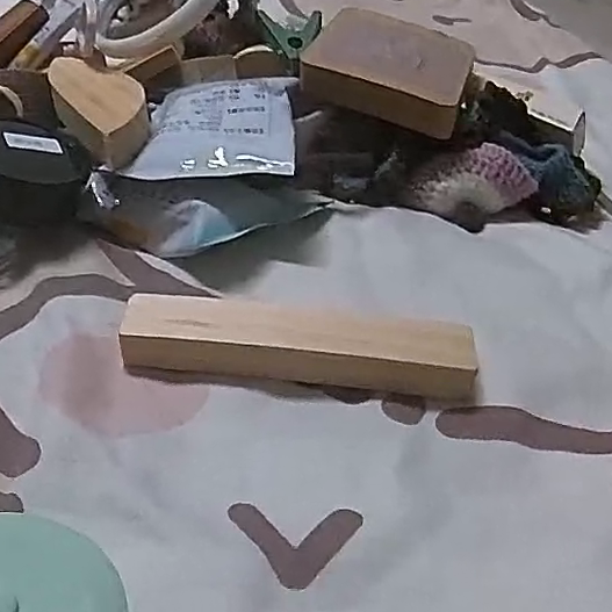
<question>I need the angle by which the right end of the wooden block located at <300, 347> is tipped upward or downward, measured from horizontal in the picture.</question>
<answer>7° down</answer>
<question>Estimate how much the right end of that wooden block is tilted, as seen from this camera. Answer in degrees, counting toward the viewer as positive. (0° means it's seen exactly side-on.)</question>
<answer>0</answer>
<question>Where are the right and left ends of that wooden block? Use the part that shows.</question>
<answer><478, 371> and <118, 329></answer>
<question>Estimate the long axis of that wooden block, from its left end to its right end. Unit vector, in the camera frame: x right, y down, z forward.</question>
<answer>(1.00, 0.08, 0.01)</answer>
